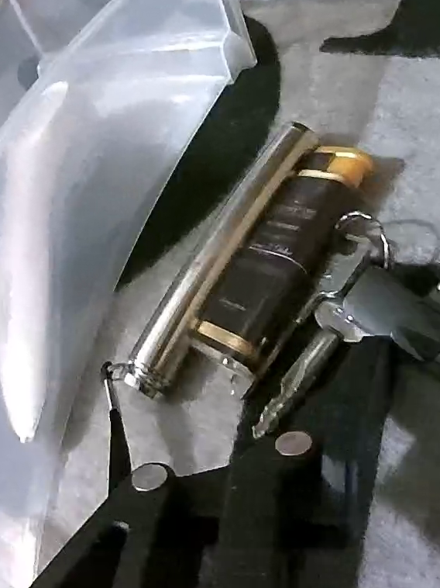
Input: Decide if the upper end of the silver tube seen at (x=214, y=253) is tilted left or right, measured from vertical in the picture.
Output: Right.
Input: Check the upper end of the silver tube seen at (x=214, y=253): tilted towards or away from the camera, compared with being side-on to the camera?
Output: Away.
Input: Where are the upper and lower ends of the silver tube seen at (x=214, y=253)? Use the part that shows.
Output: (x=304, y=124) and (x=136, y=389)
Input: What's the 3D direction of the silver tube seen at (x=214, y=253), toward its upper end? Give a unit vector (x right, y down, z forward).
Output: x=0.52, y=-0.84, z=0.17
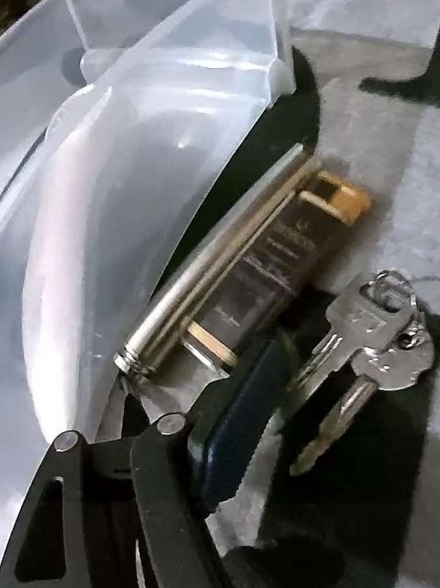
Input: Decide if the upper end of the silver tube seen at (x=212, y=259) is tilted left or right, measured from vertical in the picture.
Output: Right.
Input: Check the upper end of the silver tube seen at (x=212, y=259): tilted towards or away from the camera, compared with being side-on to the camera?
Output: Away.
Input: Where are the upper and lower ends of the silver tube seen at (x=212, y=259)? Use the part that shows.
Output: (x=308, y=150) and (x=127, y=375)
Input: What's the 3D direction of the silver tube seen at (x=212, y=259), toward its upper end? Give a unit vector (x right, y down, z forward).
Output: x=0.62, y=-0.77, z=0.12
